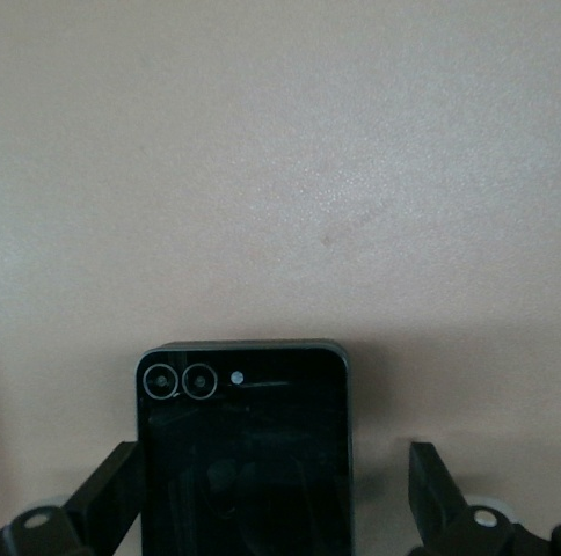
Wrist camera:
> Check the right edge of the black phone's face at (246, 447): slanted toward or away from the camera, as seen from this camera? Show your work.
Normal (right, down, forward): (-0.13, 0.00, -0.99)
Result: Toward the camera.
